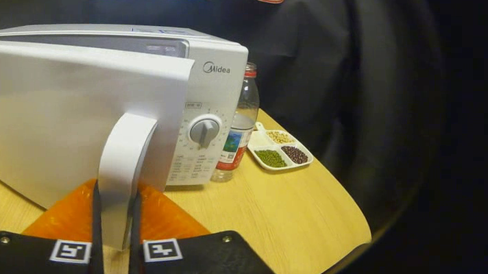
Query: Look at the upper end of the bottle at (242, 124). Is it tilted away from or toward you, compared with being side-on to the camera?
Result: toward
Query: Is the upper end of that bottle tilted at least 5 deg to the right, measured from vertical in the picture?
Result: yes
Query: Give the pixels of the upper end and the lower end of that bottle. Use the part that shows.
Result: (254, 63) and (221, 183)
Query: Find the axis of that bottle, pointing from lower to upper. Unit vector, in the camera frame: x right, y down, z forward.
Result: [0.23, -0.88, -0.42]
